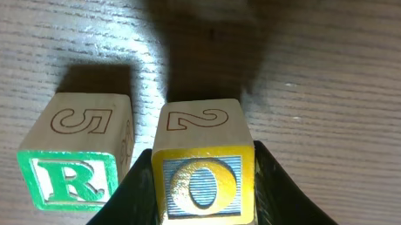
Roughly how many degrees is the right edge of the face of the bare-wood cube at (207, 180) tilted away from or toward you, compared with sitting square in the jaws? Away from me by 3 deg
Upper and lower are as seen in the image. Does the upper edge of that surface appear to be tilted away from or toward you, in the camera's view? Toward me
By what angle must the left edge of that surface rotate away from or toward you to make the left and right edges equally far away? Turn it away from me by 6 deg
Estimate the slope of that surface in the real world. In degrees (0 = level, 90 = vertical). 15 deg
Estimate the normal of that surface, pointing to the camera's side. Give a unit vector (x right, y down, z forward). [0.06, 0.41, -0.91]
